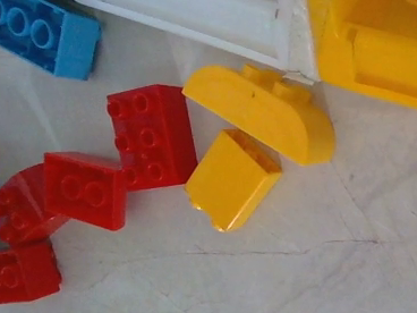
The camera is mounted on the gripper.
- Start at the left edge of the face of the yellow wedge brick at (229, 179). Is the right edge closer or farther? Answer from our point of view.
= closer
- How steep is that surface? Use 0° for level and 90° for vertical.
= 0°
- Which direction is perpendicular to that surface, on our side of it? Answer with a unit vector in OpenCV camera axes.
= [-0.58, 0.06, -0.81]
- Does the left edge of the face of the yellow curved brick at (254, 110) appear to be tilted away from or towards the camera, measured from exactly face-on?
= away
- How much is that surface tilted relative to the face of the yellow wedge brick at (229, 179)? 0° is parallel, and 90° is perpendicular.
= 2°
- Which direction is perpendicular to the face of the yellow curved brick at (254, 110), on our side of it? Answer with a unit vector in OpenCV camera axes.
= [-0.59, 0.10, -0.80]
